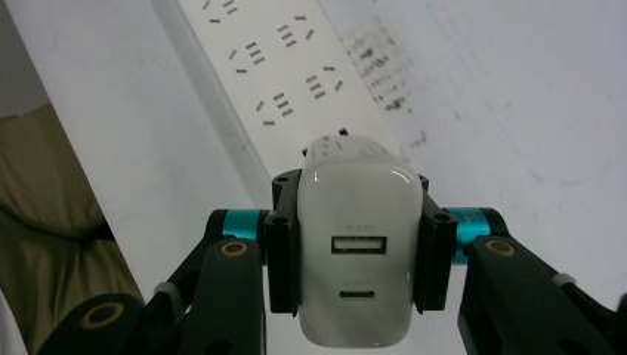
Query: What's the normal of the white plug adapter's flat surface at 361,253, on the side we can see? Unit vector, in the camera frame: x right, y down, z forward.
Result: x=-0.01, y=0.23, z=-0.97
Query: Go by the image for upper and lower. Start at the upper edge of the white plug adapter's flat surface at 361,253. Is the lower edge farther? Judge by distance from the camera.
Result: yep
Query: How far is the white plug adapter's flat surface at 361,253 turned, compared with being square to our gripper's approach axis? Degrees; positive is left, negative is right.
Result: 1
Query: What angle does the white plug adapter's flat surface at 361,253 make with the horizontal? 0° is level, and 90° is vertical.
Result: 18°
